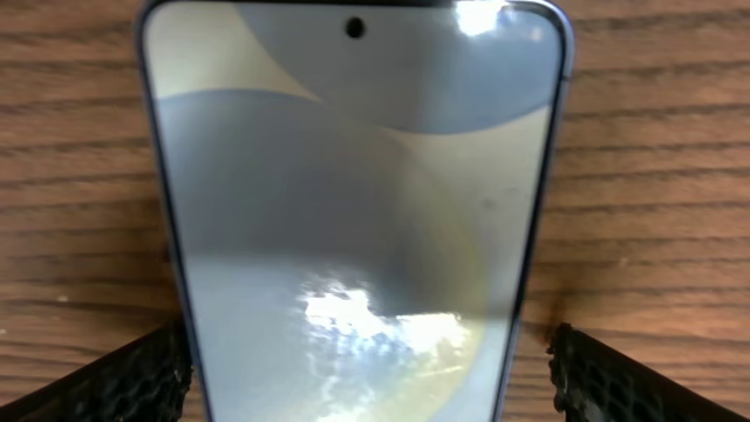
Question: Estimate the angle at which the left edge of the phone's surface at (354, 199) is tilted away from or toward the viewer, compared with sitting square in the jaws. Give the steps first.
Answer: Normal (right, down, forward): [0.02, 0.37, -0.93]
Line between the fingertips: [1.00, 0.01, 0.00]
Result: 1° toward

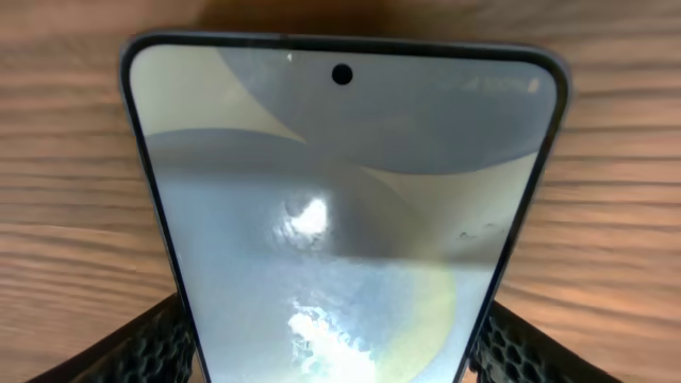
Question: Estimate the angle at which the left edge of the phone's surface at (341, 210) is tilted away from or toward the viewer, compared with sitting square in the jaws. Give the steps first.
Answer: Normal (right, down, forward): [-0.05, 0.50, -0.87]
Line between the fingertips: [1.00, 0.01, 0.00]
Result: 2° away

